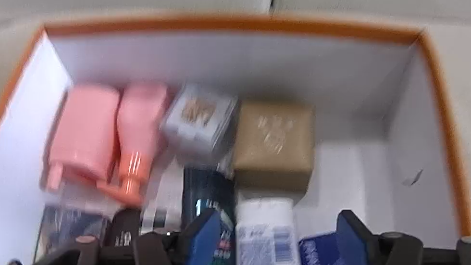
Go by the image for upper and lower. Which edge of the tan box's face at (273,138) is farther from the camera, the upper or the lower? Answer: the upper edge
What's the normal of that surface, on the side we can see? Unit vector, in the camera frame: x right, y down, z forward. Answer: x=-0.06, y=-0.47, z=-0.88
